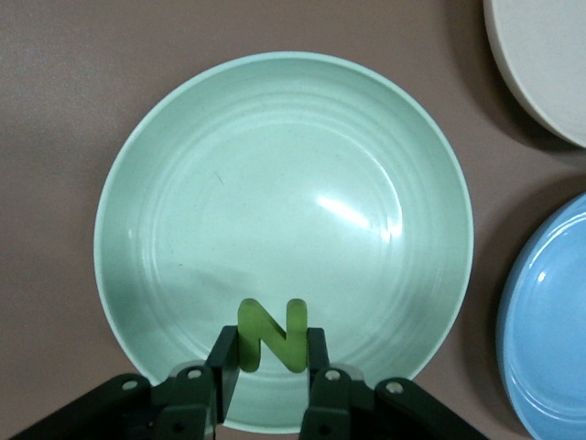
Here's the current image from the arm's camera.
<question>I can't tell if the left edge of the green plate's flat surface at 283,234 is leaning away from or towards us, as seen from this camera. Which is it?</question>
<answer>towards</answer>
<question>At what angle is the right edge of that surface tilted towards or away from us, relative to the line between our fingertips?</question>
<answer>away by 12°</answer>
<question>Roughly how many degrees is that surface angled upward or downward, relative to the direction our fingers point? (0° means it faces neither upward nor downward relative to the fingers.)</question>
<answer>0°</answer>
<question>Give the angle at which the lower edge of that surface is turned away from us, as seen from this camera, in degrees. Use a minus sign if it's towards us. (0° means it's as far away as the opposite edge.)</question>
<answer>7</answer>
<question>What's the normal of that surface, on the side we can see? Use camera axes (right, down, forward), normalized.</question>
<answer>(0.19, 0.08, -0.98)</answer>
